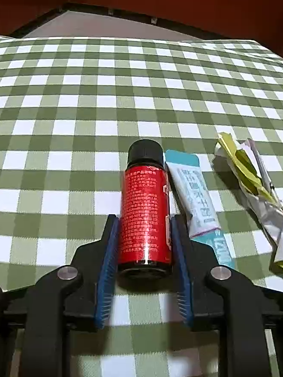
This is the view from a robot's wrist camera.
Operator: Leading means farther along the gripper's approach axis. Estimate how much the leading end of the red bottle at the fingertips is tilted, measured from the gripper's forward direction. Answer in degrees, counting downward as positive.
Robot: -35
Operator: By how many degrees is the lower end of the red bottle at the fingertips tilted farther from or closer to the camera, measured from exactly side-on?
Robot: Closer by 31°
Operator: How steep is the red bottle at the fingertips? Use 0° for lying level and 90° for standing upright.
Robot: 0°
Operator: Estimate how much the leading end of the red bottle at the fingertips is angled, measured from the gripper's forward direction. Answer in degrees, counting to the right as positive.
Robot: 2
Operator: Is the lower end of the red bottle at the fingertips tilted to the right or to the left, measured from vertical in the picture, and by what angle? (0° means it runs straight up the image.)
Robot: Left by 2°
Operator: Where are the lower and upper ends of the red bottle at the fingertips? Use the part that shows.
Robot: x=142, y=280 and x=148, y=139
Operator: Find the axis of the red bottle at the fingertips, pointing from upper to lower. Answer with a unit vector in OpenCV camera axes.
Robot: x=-0.04, y=0.83, z=-0.55
